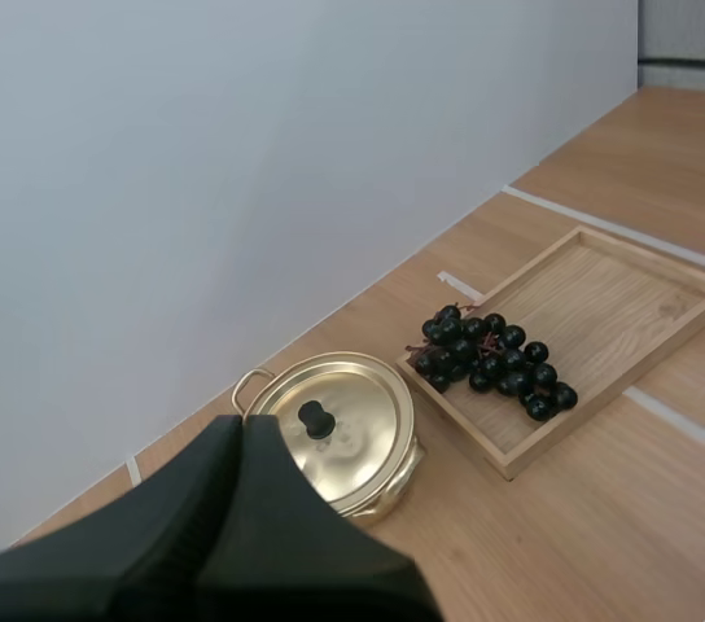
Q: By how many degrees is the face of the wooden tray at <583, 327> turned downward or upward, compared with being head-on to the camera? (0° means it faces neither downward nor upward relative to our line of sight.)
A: Up by 40°
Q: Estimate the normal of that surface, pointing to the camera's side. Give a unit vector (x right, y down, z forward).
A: [-0.33, -0.67, -0.67]
